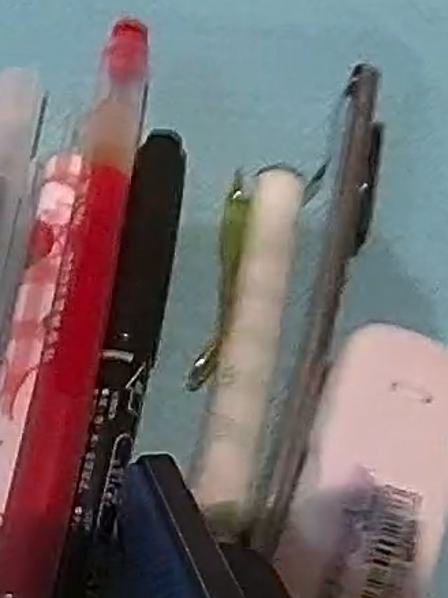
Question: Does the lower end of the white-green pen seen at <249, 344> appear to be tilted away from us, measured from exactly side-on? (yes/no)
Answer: No

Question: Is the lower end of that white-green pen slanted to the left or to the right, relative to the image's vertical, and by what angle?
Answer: Left by 11°

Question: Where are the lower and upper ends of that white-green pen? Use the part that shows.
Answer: <210, 518> and <279, 167>

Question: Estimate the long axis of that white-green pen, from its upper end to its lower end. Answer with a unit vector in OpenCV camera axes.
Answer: x=-0.18, y=0.86, z=-0.49

